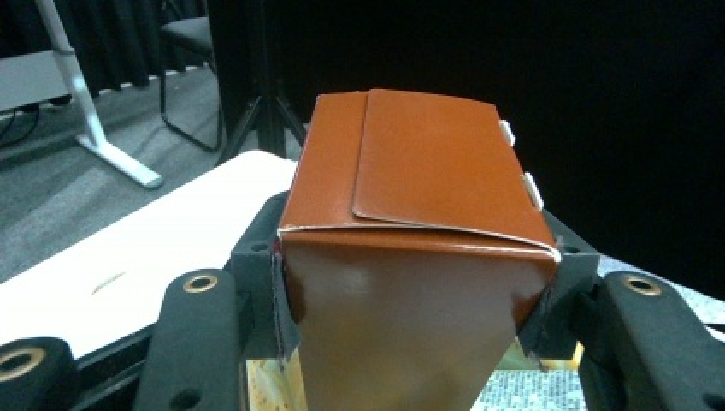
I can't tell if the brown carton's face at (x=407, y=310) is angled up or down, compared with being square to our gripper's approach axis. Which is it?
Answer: Down.
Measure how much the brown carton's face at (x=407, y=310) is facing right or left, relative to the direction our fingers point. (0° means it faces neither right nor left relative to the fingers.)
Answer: 3 degrees left.
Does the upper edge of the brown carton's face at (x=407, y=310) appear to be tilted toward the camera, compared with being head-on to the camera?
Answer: Yep.
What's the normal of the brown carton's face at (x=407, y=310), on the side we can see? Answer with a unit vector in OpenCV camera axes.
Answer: [-0.04, 0.57, -0.82]
